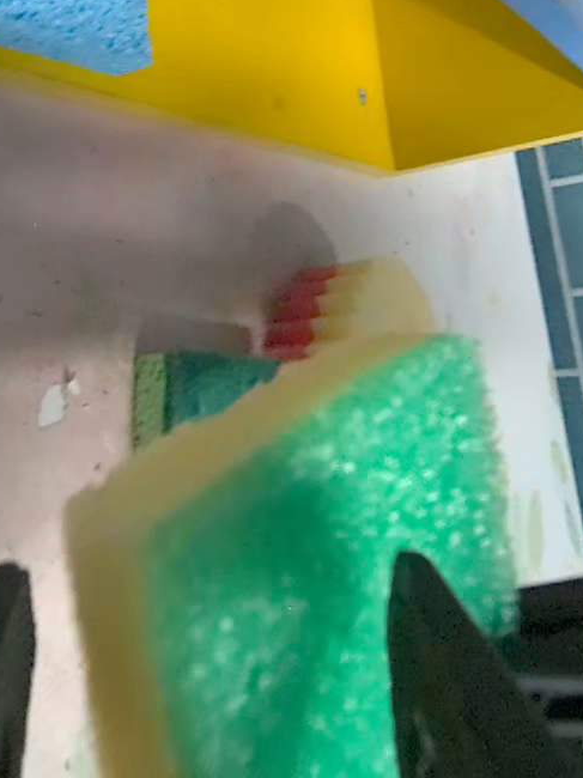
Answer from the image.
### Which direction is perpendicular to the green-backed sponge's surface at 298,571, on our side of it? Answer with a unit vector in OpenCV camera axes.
[0.69, 0.10, -0.71]

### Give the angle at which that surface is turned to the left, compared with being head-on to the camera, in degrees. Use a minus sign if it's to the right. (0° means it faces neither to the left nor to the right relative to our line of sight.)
-46

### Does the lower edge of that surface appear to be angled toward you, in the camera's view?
no

